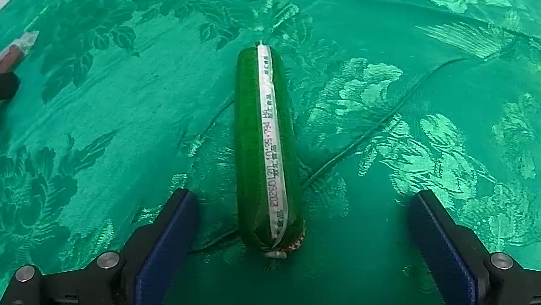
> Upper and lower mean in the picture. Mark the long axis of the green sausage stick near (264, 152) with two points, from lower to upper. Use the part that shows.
(274, 260) and (258, 44)
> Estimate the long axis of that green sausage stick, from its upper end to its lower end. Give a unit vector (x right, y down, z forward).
[0.07, 0.87, -0.49]
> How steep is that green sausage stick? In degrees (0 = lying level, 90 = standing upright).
1°
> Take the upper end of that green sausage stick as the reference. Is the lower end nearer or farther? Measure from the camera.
nearer
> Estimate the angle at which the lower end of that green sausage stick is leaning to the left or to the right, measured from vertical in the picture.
4° right
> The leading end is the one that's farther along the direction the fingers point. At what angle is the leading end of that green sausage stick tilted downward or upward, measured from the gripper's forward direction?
39° up
